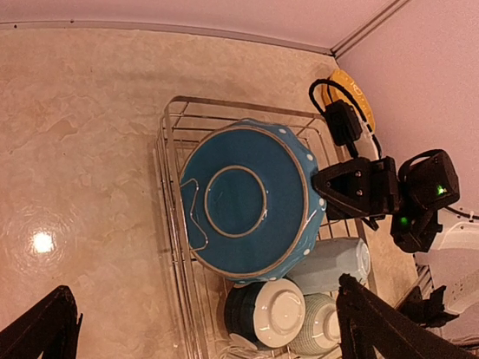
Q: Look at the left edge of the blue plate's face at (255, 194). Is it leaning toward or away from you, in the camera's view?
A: Away from me.
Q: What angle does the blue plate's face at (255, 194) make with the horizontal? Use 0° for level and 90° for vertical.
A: 67°.
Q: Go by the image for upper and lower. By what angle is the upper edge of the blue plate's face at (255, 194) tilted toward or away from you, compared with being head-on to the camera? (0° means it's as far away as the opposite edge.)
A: 0°.
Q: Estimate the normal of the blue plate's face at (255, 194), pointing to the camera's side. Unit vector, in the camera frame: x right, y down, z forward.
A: [-0.51, -0.04, -0.86]
